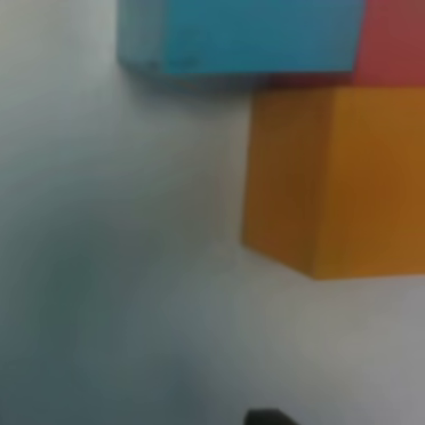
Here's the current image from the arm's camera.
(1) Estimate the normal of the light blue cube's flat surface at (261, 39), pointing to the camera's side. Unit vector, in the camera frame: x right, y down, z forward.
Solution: x=0.37, y=0.23, z=-0.90
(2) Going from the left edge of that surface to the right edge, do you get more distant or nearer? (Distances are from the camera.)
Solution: More distant
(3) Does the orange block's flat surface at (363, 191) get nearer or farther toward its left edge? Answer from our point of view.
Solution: Nearer
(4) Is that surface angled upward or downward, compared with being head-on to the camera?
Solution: Downward
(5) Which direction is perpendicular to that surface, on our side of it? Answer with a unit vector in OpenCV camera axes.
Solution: x=0.35, y=0.17, z=-0.92
